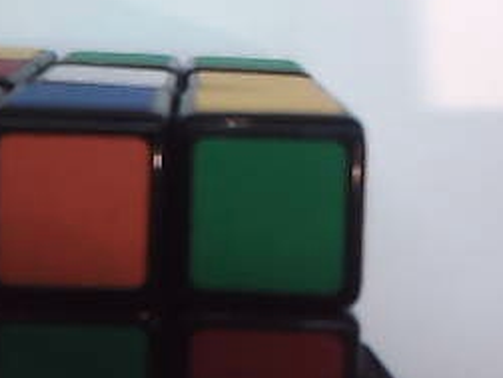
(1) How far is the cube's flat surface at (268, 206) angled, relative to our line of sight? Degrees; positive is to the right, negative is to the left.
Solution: 7
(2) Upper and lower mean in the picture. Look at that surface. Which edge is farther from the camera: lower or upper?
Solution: lower
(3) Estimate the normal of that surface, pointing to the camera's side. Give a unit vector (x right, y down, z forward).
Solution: [0.10, 0.20, -0.98]
